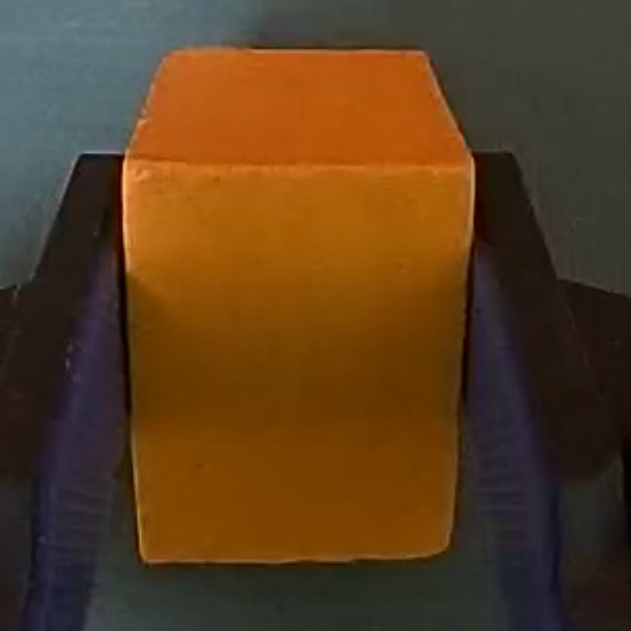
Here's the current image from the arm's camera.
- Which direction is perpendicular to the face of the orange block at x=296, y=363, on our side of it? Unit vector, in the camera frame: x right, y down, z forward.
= [0.02, 0.47, -0.88]
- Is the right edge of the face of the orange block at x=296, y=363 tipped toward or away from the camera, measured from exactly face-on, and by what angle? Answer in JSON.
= {"direction": "away", "degrees": 1}
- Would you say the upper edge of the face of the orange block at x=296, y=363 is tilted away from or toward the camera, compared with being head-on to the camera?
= Toward
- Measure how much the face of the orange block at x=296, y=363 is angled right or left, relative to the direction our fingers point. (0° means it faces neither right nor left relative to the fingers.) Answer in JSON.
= {"direction": "none", "degrees": 0}
